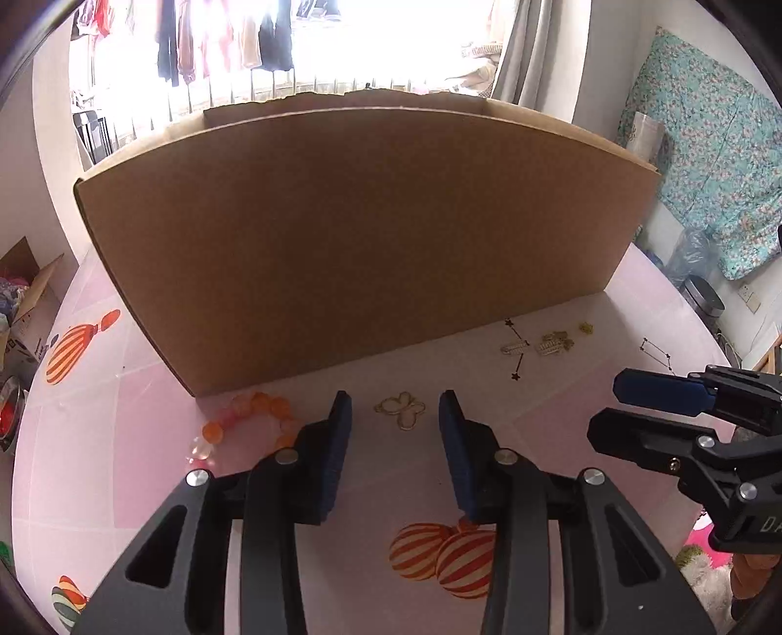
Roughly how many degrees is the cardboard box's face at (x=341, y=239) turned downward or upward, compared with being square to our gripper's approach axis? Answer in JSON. {"direction": "down", "degrees": 36}
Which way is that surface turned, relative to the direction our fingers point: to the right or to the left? right
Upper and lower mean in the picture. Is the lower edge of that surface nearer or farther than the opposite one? farther
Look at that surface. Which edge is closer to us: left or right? the left edge
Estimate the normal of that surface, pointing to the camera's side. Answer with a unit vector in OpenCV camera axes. x=0.35, y=0.71, z=-0.61
